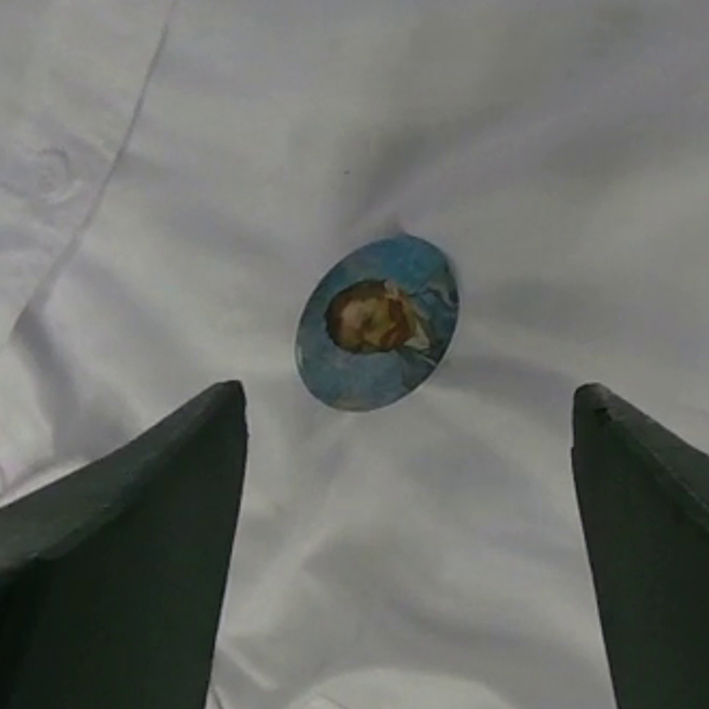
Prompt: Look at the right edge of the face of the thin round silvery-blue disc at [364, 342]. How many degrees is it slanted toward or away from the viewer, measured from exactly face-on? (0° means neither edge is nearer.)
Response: 24 degrees away from the viewer

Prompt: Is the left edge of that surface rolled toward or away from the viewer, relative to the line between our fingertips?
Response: toward the viewer

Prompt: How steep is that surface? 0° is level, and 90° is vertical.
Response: 35 degrees

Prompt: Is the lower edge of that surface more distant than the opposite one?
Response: yes

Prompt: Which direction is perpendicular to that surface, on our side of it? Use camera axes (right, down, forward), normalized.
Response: [0.36, 0.42, -0.84]

